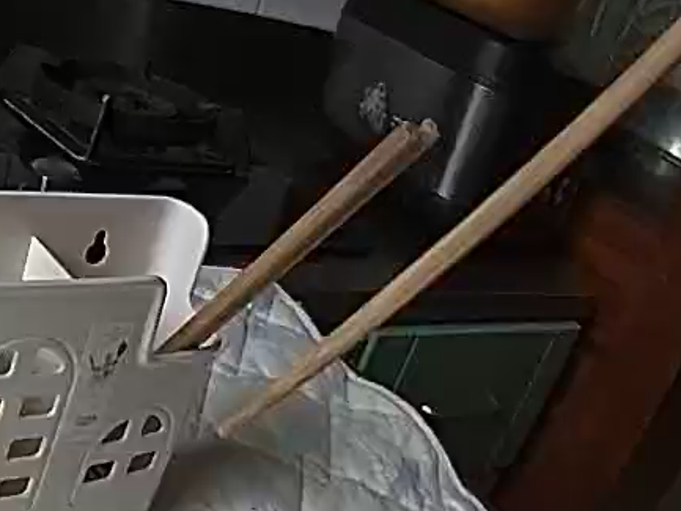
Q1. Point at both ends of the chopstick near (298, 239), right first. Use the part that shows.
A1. (431, 119) and (162, 358)

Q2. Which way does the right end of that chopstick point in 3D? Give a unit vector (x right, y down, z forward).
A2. x=0.67, y=-0.55, z=-0.49

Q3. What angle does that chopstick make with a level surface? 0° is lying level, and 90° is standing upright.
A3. 62°

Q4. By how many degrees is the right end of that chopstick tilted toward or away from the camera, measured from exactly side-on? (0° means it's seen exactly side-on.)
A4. toward by 32°

